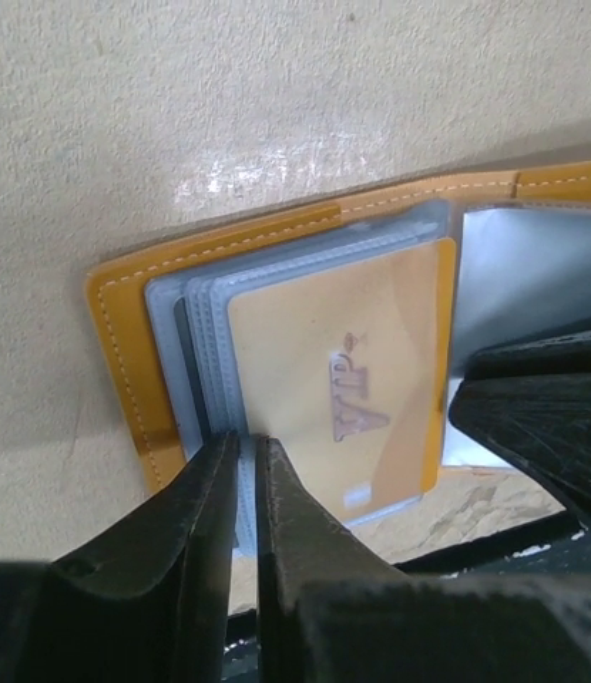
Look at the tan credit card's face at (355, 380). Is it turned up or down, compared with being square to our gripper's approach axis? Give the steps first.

Normal (right, down, forward): (0.36, 0.52, -0.78)
Fingers: (-0.02, -0.74, 0.67)
Result: Up

